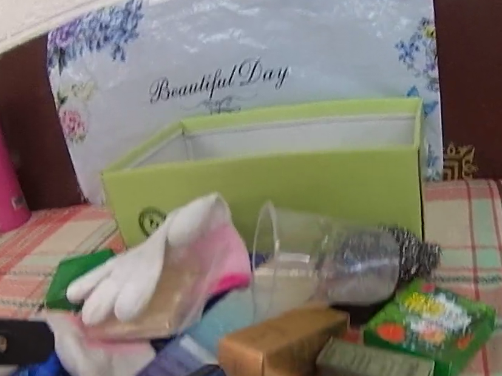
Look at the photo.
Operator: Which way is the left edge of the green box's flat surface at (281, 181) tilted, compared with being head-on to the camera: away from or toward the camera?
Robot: away
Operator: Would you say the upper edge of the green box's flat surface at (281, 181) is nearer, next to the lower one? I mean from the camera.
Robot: yes
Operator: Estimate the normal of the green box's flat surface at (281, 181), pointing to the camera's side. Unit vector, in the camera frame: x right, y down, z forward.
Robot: [-0.34, 0.43, -0.84]
